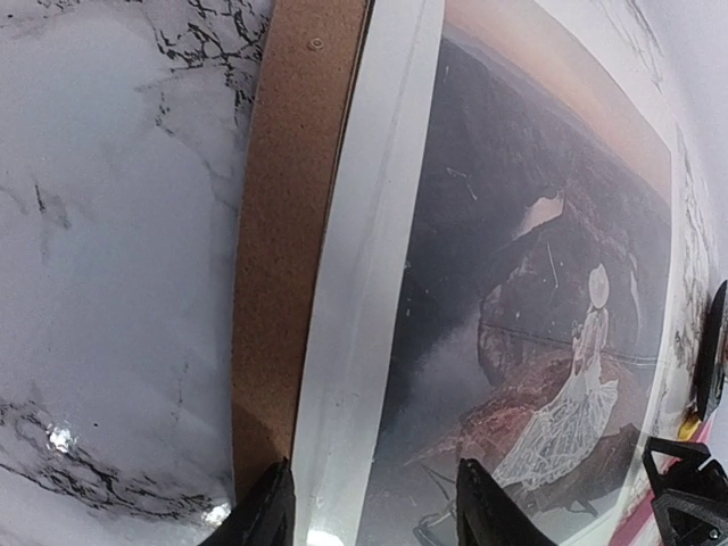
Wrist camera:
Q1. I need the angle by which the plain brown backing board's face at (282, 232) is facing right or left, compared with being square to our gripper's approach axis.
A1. Right by 30 degrees

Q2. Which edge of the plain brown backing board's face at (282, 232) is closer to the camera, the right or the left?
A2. The left edge

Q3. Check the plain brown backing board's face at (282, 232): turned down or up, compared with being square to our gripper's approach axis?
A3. Up

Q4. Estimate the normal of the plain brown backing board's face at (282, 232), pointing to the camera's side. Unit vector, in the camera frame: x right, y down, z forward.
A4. [0.46, 0.05, -0.89]

